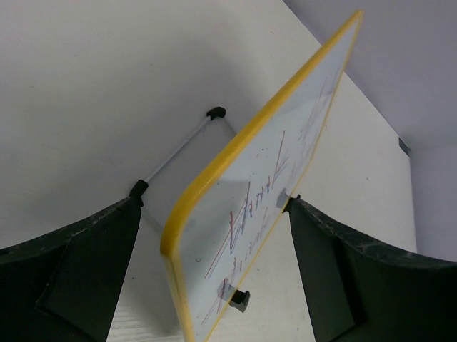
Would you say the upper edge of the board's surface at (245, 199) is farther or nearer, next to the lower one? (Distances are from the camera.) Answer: Nearer.
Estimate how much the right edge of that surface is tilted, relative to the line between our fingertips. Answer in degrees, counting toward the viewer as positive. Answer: -59
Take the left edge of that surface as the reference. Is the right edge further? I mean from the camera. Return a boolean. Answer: True
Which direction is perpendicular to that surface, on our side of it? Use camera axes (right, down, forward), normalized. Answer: (0.86, 0.40, -0.33)
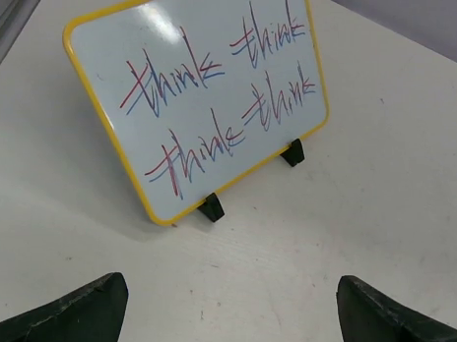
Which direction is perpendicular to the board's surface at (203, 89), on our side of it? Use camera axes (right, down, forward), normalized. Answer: (0.58, 0.12, -0.81)
